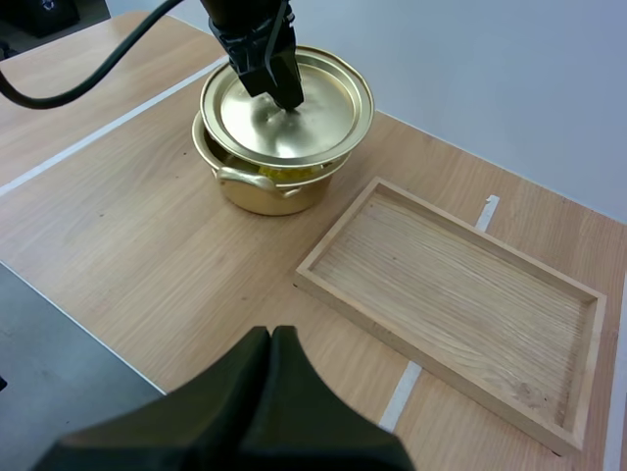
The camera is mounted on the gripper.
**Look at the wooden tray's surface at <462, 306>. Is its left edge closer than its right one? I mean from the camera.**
yep

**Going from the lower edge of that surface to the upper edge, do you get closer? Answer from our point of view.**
nope

